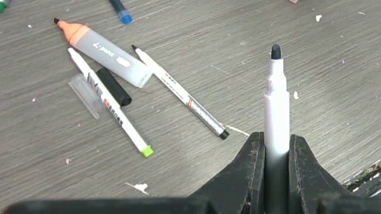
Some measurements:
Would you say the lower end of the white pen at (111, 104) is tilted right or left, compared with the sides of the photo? right
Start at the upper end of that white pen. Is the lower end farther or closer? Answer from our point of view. closer
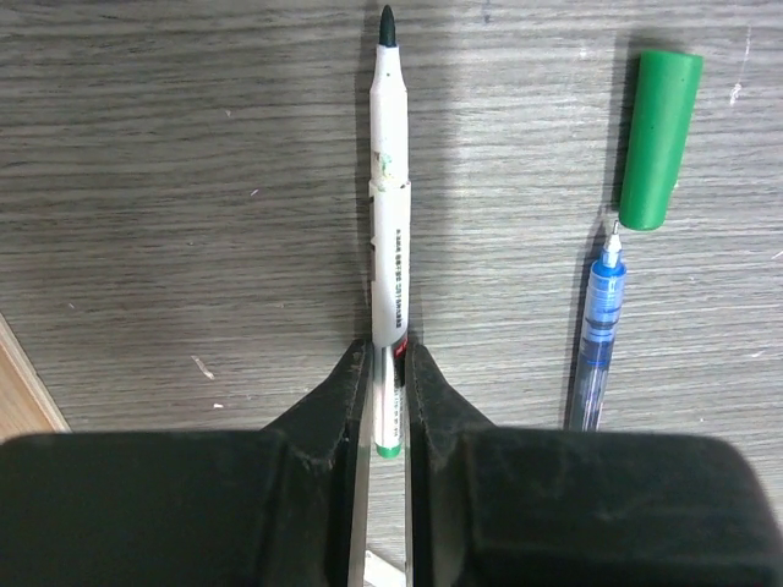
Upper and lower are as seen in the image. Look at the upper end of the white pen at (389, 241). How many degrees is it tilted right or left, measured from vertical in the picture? 0 degrees
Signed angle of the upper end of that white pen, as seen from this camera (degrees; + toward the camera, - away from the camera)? 32
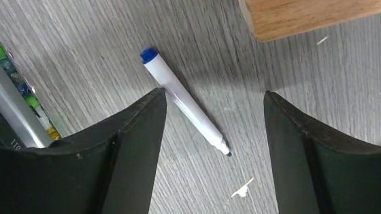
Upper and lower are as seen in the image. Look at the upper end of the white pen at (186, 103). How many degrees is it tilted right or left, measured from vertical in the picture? left by 39 degrees
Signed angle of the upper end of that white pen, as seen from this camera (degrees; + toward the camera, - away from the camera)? 22
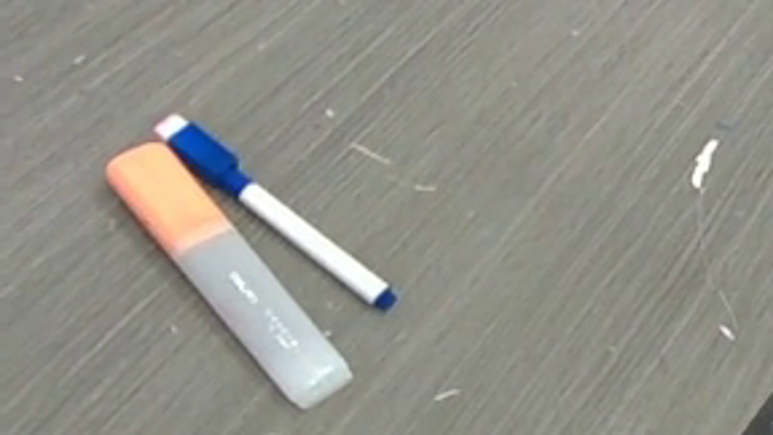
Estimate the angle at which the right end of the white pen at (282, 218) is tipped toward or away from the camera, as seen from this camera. toward by 18 degrees
